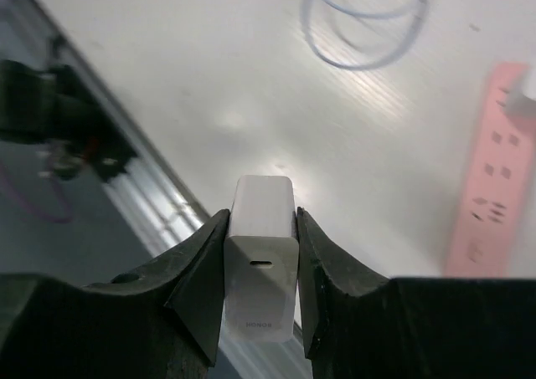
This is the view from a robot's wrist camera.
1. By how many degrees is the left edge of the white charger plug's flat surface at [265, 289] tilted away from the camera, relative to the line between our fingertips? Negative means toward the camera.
0
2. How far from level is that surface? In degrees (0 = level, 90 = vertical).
29 degrees.
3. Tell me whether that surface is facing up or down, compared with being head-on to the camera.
Down.
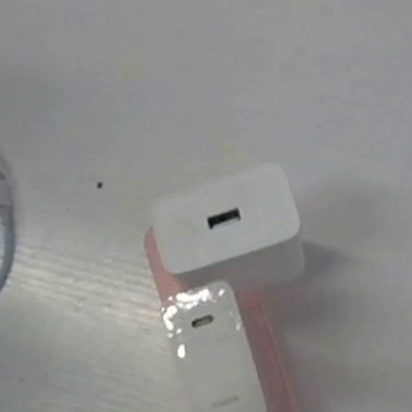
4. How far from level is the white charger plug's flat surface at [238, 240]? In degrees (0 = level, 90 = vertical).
2 degrees.
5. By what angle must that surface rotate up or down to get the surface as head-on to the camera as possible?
Turn it 18 degrees down.
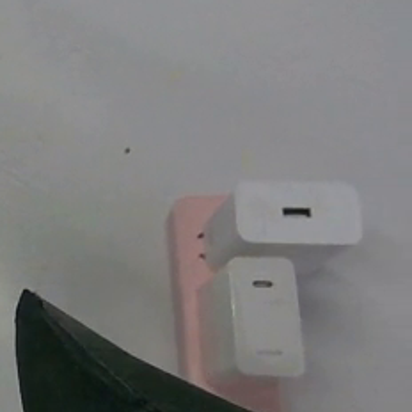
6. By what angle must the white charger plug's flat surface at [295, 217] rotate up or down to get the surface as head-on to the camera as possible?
Turn it 21 degrees down.
